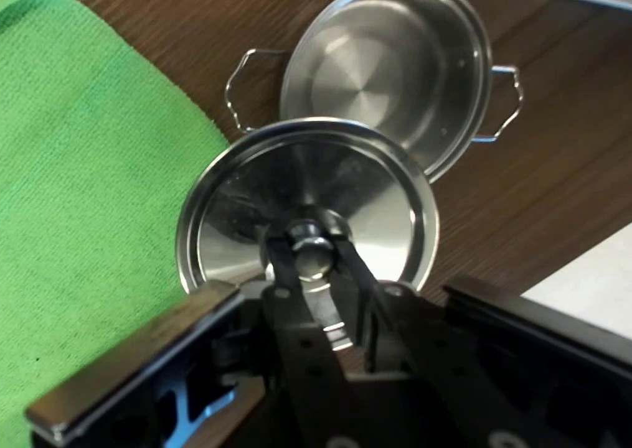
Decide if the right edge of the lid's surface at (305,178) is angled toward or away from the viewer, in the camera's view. Away from the viewer
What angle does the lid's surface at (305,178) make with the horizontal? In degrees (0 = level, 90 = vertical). 8 degrees
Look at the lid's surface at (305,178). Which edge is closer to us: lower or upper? The upper edge
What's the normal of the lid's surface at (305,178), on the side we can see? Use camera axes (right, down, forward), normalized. [0.17, 0.35, -0.92]
